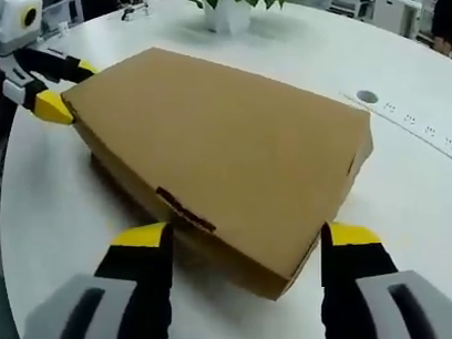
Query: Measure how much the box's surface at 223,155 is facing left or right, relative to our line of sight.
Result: left by 7 degrees
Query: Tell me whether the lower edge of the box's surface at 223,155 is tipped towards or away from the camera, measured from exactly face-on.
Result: towards
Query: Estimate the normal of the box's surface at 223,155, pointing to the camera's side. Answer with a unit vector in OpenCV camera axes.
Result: x=-0.08, y=-0.65, z=-0.75
